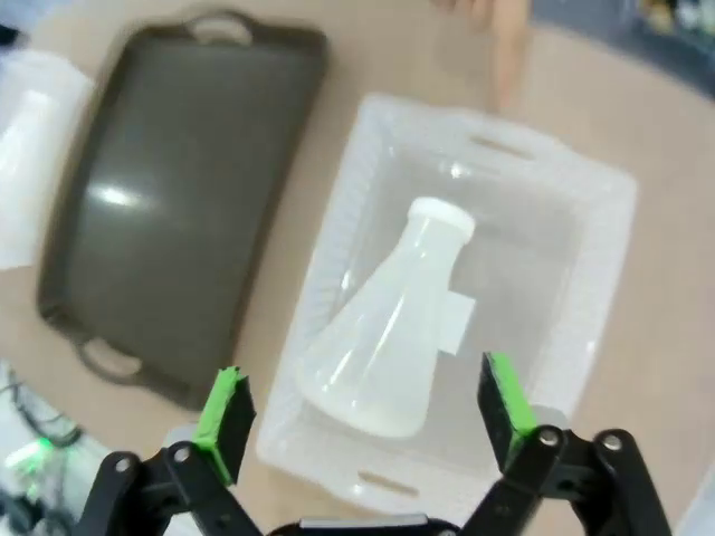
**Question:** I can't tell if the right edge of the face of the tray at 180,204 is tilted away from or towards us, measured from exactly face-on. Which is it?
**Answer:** towards us

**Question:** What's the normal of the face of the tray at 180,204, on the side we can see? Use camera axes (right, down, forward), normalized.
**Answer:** x=-0.16, y=-0.04, z=-0.99

